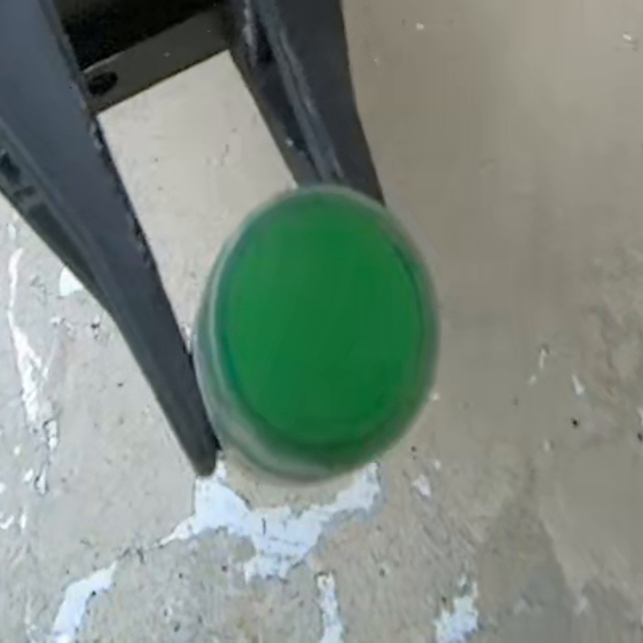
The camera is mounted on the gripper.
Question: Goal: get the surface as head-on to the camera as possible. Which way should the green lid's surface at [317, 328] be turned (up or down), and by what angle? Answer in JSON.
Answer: {"turn": "down", "degrees": 7}

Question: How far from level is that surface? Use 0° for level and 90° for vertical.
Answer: 8 degrees.

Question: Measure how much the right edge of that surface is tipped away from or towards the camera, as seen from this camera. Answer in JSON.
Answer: {"direction": "away", "degrees": 6}

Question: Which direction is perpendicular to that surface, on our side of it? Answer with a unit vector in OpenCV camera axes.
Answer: x=0.10, y=-0.12, z=-0.99

